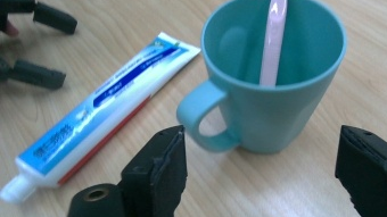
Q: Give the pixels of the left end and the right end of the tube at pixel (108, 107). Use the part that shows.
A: (8, 201) and (187, 34)
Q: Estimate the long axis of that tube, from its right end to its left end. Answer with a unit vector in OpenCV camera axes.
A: (-0.57, 0.69, -0.44)
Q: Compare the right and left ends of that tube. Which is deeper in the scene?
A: The right end
